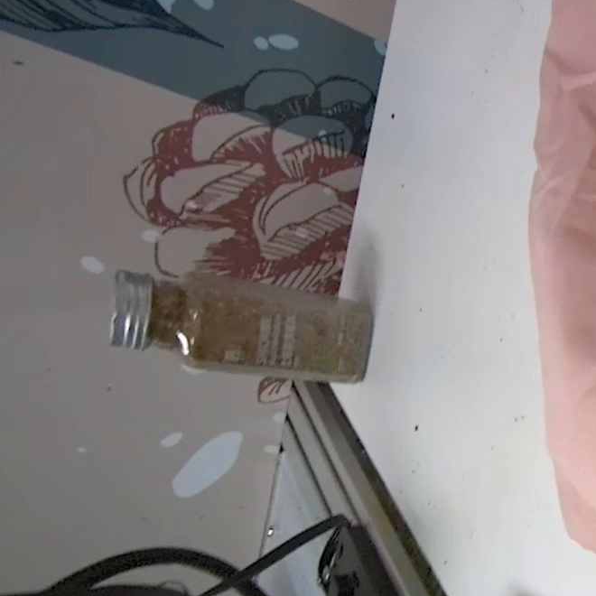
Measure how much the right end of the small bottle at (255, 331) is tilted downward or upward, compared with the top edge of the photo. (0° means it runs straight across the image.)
9 degrees down.

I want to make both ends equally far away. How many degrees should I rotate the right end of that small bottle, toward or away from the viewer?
Turn it 4 degrees toward the viewer.

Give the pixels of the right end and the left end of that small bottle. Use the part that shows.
(371, 349) and (111, 308)

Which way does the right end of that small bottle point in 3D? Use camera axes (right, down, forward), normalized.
x=0.98, y=0.16, z=0.10

